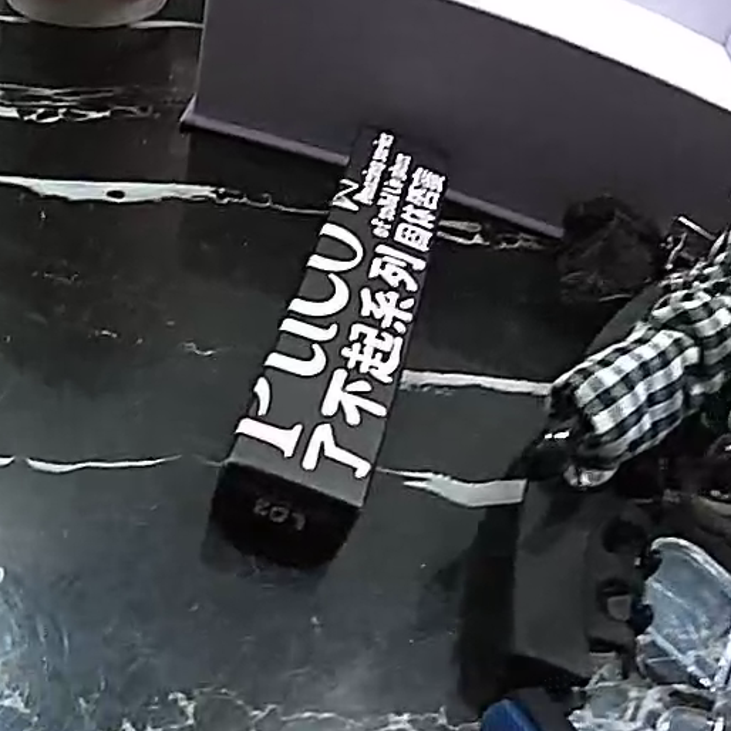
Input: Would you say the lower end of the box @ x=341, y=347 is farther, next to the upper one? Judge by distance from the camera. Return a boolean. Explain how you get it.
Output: Ends: lower x=268, y=556; upper x=406, y=137
Axis, upper to lower (right, down, forward): (-0.22, 0.70, -0.68)
Result: False
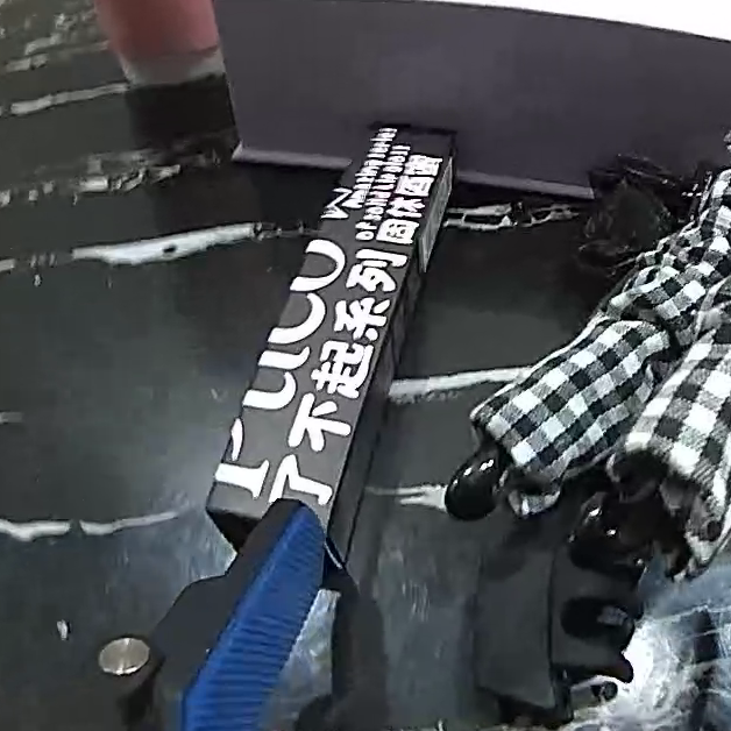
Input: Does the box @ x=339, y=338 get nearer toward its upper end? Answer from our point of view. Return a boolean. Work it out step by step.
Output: Ends: upper x=425, y=125; lower x=266, y=555
Axis, lower to upper (right, down, forward): (0.27, -0.81, 0.52)
Result: False
